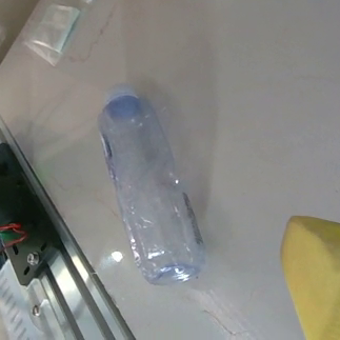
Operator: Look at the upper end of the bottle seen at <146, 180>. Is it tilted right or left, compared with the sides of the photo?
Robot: left
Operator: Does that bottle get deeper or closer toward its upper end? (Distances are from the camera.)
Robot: deeper
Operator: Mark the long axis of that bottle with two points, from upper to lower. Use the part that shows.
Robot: <118, 87> and <176, 283>
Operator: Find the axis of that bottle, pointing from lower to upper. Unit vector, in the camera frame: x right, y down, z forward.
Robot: [-0.28, -0.85, 0.44]
